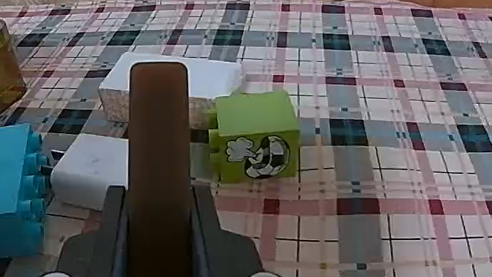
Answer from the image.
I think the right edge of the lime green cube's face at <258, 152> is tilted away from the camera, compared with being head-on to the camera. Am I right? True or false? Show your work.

Normal (right, down, forward): [0.11, 0.62, -0.77]
Result: true

